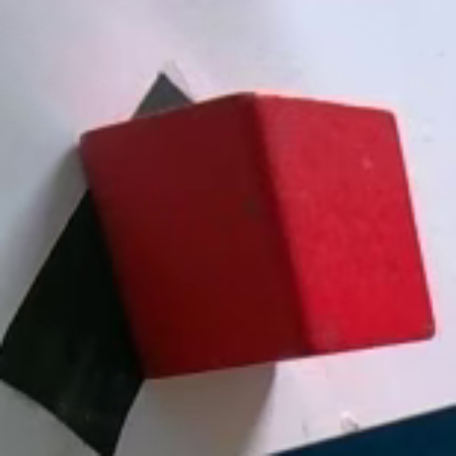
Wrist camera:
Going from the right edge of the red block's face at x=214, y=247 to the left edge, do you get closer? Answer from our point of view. No.
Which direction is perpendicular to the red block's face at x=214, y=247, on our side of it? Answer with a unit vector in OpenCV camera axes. [-0.70, 0.09, -0.71]
